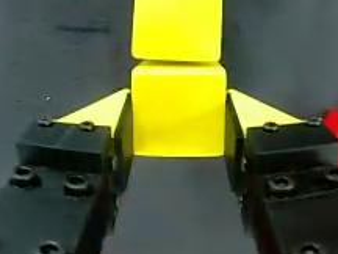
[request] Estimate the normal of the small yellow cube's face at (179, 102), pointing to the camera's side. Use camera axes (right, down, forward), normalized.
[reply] x=-0.09, y=0.29, z=-0.95
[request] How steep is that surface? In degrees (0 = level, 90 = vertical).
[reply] 3°
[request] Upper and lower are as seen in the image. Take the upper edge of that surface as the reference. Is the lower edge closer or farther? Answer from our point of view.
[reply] Farther
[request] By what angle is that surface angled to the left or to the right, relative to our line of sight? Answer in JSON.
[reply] {"direction": "left", "degrees": 4}
